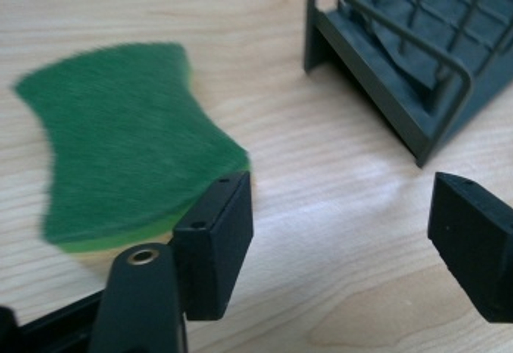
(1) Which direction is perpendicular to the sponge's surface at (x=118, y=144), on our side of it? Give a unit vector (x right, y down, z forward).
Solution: x=-0.05, y=-0.53, z=-0.84
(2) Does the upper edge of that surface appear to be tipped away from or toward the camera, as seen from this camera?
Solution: away from the camera
